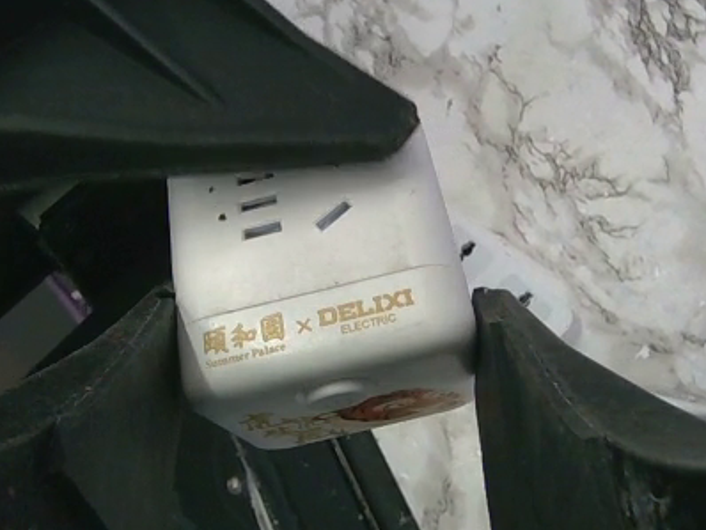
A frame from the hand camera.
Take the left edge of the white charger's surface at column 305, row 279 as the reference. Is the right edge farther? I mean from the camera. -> No
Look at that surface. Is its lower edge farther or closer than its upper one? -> Closer
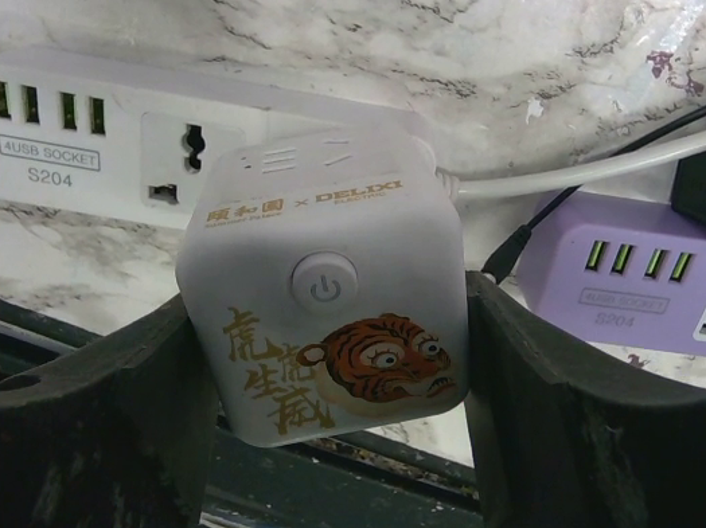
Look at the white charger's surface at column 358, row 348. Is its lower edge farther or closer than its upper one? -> Farther
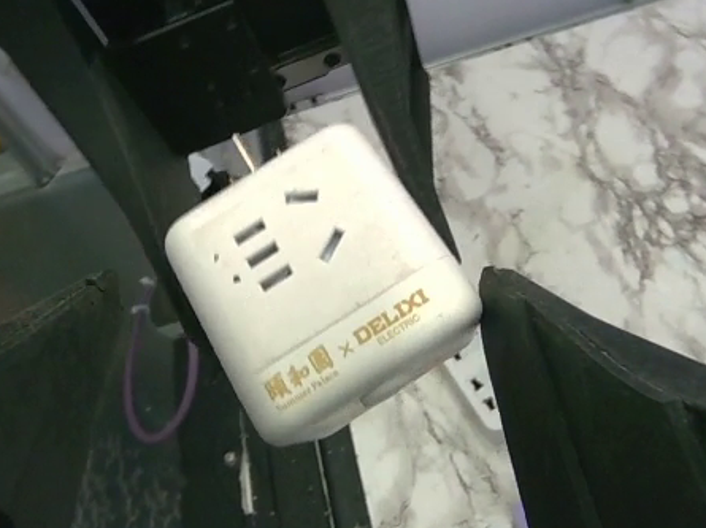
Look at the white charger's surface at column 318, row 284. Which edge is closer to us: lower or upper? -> Lower
